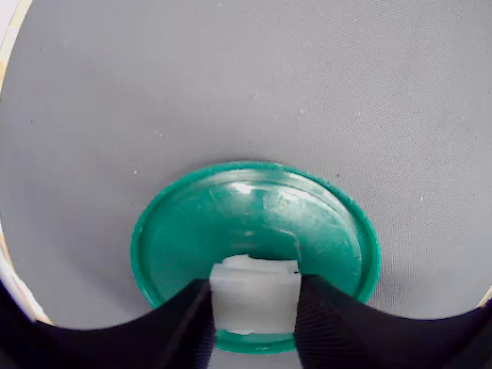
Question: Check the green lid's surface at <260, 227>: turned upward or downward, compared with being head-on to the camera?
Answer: down

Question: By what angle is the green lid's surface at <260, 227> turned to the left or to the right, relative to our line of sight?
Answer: 4 degrees left

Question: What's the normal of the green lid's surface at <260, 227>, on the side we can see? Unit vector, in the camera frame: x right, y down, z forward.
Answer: x=-0.10, y=0.23, z=-0.97

